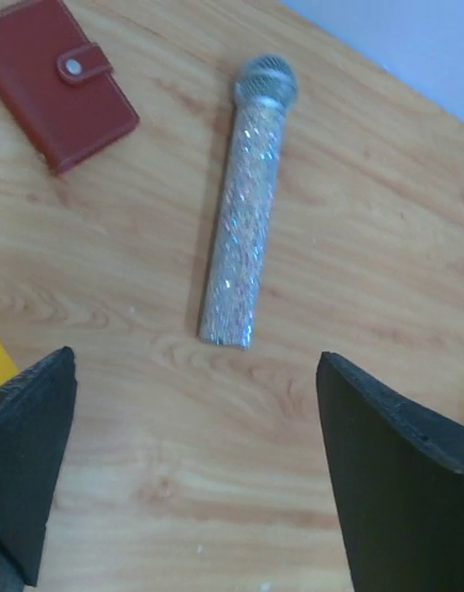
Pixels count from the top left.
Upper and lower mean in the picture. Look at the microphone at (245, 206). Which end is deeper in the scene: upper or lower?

the upper end

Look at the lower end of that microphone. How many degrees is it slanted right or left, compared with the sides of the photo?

8 deg left

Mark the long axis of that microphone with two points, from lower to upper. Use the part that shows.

(226, 345) and (267, 54)

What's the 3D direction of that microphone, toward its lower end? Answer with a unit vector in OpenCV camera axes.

(-0.14, 0.98, -0.16)

